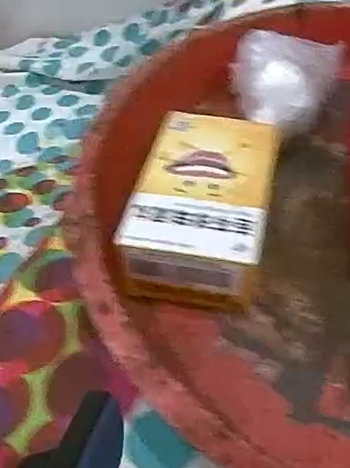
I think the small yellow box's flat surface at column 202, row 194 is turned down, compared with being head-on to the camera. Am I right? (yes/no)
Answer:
no
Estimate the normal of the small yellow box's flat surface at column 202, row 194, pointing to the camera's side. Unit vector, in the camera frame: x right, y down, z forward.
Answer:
[-0.03, -0.69, -0.73]
